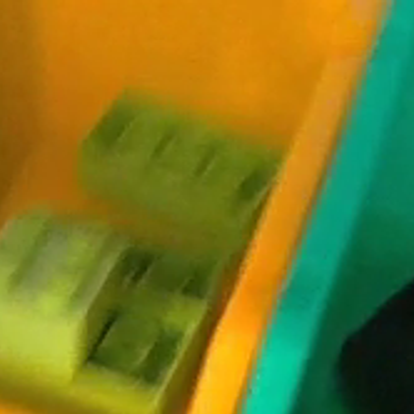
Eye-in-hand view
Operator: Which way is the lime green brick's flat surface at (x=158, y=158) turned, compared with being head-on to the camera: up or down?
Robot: Up
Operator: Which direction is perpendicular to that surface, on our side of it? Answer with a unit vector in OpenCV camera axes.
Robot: [0.06, -0.63, -0.77]
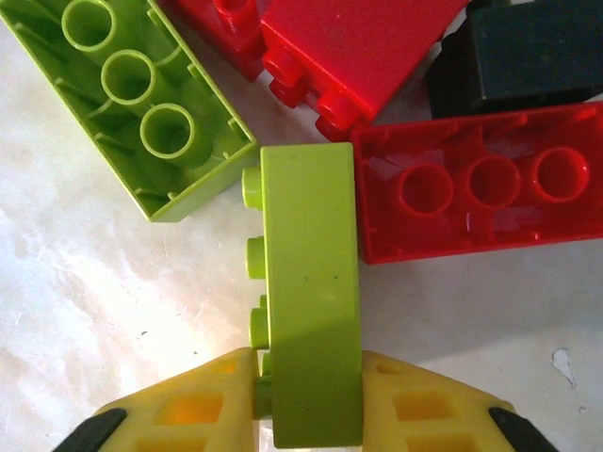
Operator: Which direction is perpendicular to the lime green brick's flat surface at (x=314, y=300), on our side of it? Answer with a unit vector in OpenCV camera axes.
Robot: [-0.01, -0.01, -1.00]
